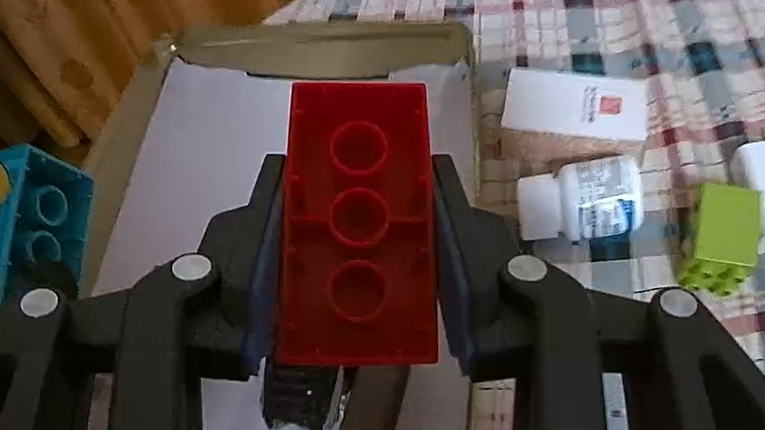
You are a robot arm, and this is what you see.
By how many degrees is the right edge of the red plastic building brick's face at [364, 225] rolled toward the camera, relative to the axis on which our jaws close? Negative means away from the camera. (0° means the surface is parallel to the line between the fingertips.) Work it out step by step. Normal (right, down, forward): x=0.02, y=-0.18, z=-0.98
Line between the fingertips: x=1.00, y=-0.01, z=0.06
Result: 2
